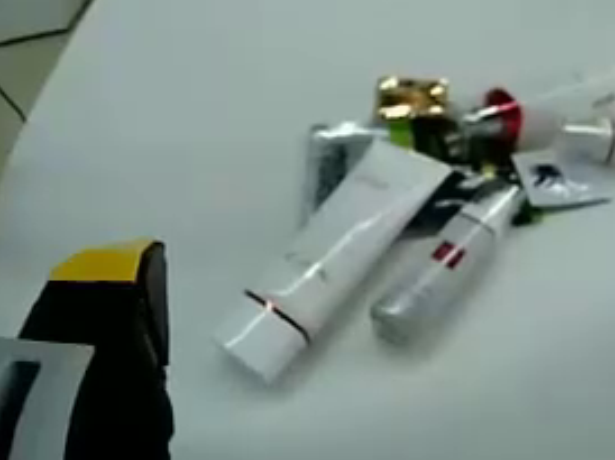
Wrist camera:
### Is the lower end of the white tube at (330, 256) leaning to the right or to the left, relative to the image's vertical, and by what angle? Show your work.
Ends: lower (243, 365); upper (416, 142)
Result: left by 38 deg

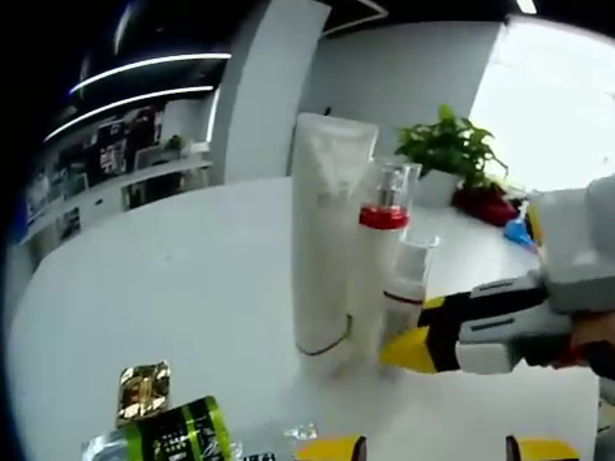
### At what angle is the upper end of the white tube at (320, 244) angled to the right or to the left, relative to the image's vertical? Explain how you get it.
Ends: upper (335, 115); lower (322, 375)
Result: right by 3 deg

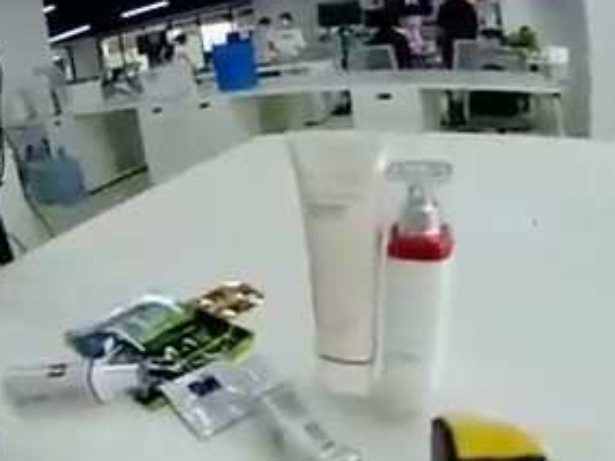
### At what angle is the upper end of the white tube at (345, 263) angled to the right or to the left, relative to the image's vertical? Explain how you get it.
Ends: upper (335, 131); lower (347, 395)
Result: left by 2 deg

